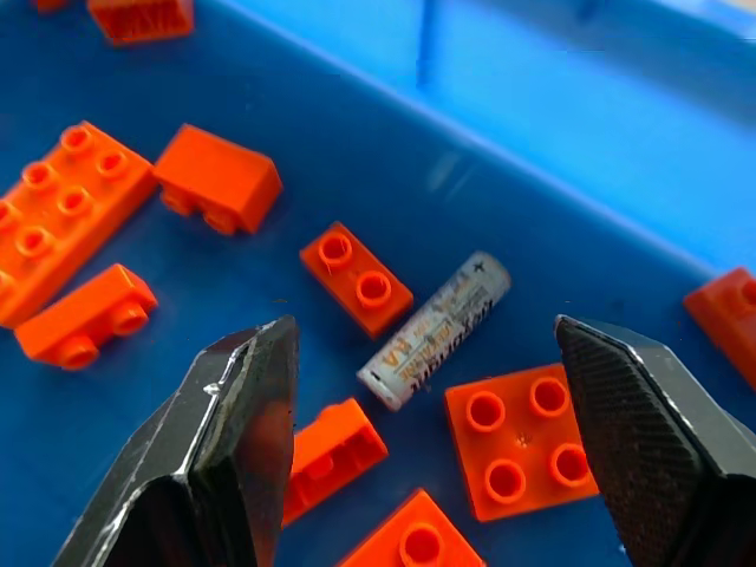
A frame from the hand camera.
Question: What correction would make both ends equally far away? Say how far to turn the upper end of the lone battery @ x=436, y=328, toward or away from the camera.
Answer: Turn it toward the camera by 20°.

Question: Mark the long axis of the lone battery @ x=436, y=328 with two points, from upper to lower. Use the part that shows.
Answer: x=500, y=262 and x=373, y=393

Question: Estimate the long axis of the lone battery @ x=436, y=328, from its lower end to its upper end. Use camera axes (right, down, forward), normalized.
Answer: x=0.69, y=-0.65, z=0.30

